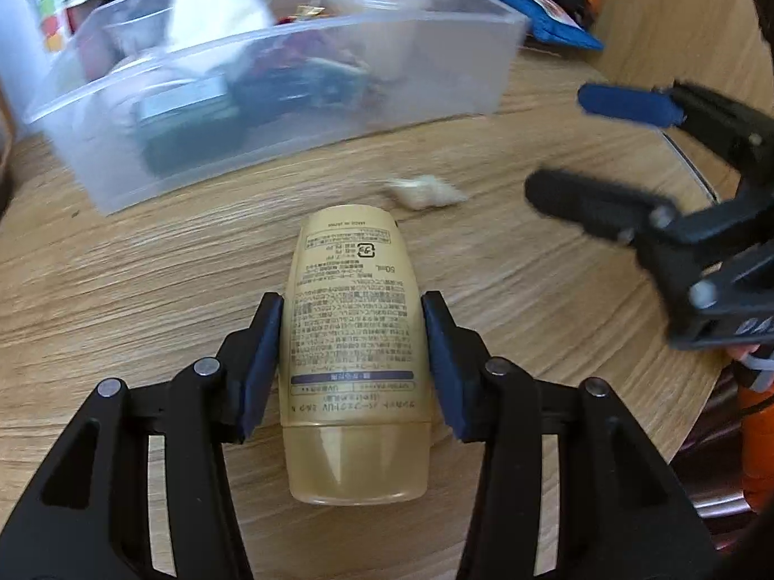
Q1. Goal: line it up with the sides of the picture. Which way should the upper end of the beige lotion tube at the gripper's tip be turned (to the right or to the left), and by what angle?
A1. turn it to the right by 1 deg

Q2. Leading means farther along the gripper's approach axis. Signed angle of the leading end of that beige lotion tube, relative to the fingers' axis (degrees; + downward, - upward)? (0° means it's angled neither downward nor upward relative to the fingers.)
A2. -37

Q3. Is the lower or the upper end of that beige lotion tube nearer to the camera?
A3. the lower end

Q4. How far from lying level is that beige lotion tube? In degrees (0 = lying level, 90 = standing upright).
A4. 0 deg

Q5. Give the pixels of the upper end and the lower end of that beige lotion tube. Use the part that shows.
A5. (x=350, y=204) and (x=355, y=506)

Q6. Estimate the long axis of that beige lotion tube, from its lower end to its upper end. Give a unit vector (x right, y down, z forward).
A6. x=-0.06, y=-0.90, z=0.42

